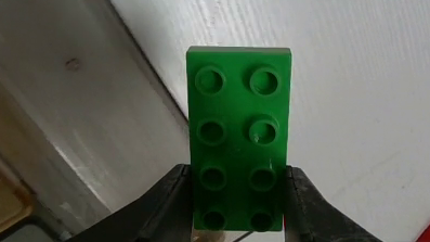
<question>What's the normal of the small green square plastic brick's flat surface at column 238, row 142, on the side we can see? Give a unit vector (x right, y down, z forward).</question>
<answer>x=-0.08, y=0.36, z=-0.93</answer>
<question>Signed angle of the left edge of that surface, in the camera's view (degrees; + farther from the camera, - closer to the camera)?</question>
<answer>2</answer>
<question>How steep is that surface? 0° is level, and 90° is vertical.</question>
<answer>17°</answer>
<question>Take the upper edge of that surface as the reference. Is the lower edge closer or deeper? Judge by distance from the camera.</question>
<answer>deeper</answer>
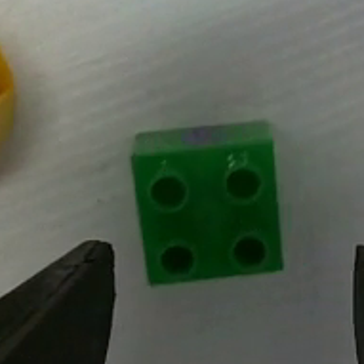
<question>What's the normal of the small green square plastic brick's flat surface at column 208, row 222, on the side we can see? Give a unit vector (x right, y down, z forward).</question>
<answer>x=0.03, y=0.29, z=-0.96</answer>
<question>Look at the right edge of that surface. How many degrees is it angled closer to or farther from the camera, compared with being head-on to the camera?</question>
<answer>4° farther from the camera</answer>
